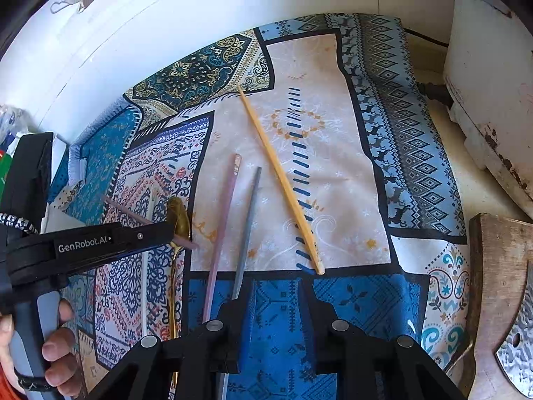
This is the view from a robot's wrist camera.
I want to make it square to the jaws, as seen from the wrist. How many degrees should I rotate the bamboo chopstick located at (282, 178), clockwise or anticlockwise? Turn it 23° clockwise.
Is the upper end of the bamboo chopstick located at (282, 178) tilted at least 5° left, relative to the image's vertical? Yes.
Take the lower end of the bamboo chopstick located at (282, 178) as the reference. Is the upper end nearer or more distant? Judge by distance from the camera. More distant.
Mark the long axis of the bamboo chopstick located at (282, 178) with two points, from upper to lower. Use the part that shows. (237, 85) and (323, 273)
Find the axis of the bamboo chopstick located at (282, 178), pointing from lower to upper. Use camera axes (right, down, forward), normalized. x=-0.32, y=-0.83, z=0.47
